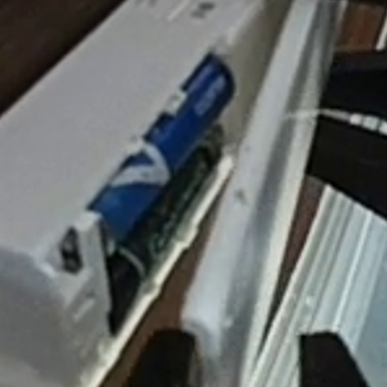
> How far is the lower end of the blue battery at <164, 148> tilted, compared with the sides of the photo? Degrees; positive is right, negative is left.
-37
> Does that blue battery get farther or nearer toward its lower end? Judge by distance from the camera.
nearer
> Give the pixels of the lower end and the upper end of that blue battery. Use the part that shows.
<100, 231> and <227, 65>
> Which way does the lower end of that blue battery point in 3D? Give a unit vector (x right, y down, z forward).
(-0.39, 0.58, -0.72)
